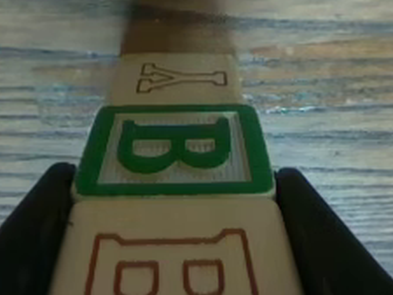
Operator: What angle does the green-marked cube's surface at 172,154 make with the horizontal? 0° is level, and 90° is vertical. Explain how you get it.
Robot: Normal (right, down, forward): x=0.03, y=-0.83, z=-0.56
Up: x=0.00, y=0.50, z=-0.87
Result: 86°
